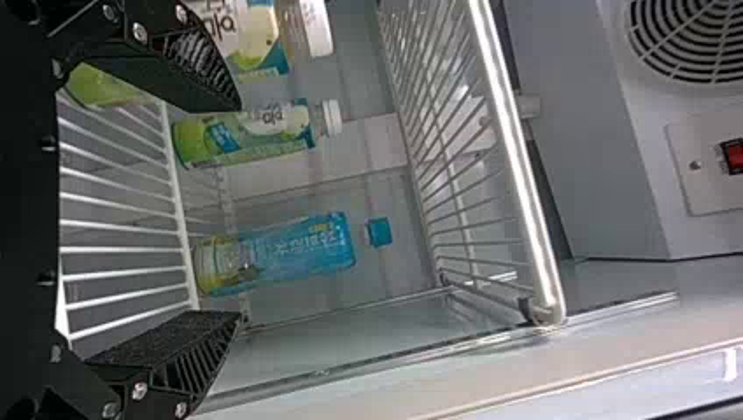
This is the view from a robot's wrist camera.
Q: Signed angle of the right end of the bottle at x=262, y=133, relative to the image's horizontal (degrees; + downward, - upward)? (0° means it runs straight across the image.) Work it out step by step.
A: Ends: right x=341, y=118; left x=175, y=150
Result: -11
